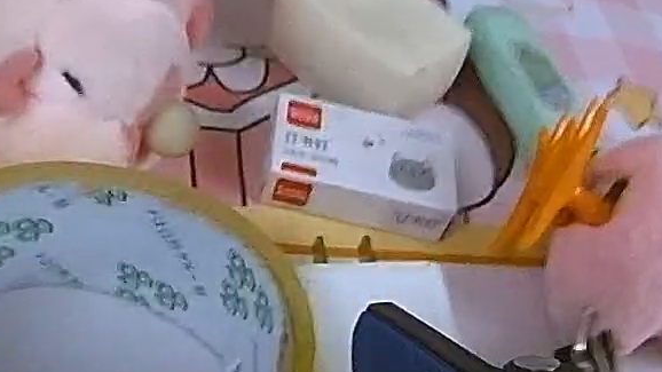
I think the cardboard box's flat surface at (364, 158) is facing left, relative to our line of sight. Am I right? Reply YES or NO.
NO
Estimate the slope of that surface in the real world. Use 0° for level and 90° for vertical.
2 degrees
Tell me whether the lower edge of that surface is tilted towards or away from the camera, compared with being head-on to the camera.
towards
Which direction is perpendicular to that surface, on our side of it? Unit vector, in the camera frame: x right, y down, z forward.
(0.28, -0.59, -0.76)
